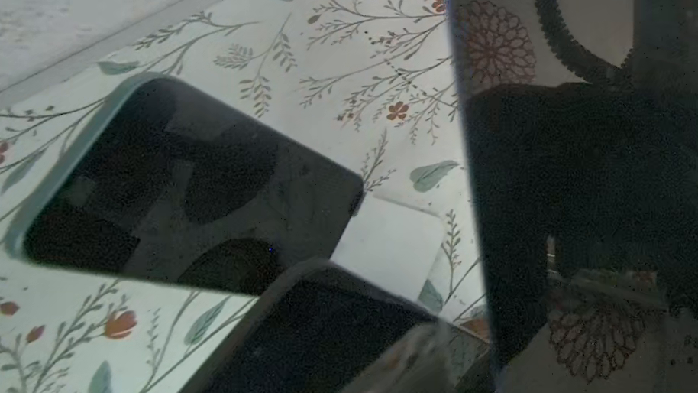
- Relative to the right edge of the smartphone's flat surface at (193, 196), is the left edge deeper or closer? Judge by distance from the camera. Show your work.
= Normal (right, down, forward): [0.74, 0.27, -0.62]
Result: closer
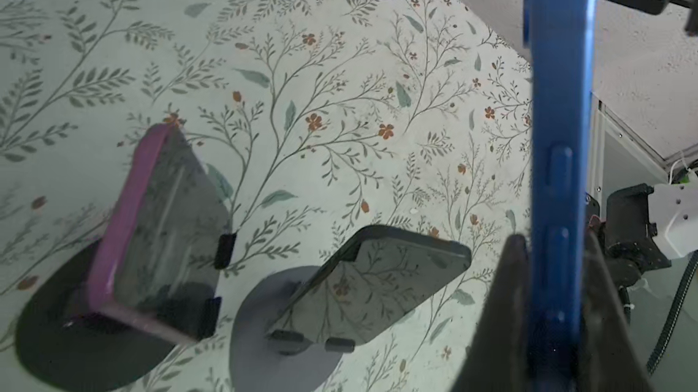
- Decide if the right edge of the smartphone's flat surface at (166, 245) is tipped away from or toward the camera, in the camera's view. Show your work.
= Normal (right, down, forward): [1.00, -0.01, -0.02]
Result: away
